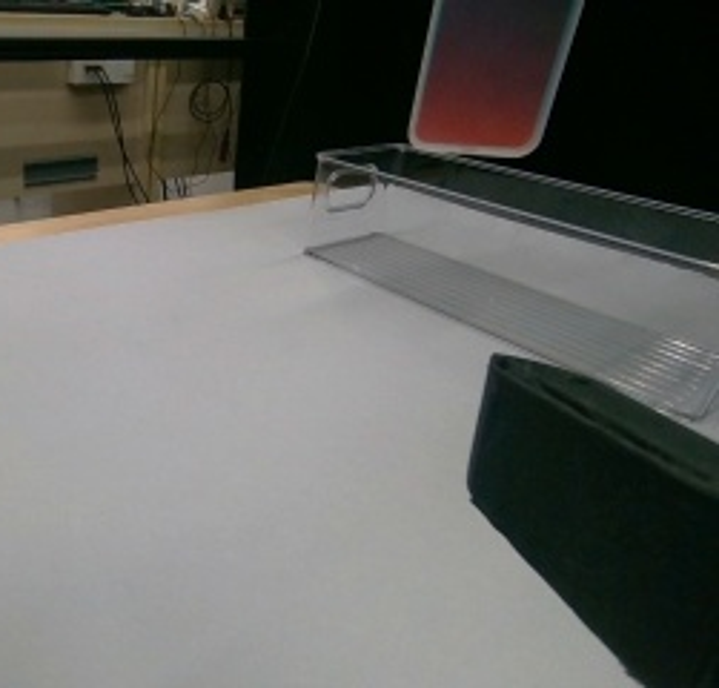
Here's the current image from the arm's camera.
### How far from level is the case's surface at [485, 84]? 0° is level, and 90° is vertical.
85°.

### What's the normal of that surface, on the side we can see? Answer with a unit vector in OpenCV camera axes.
x=-0.05, y=0.36, z=-0.93

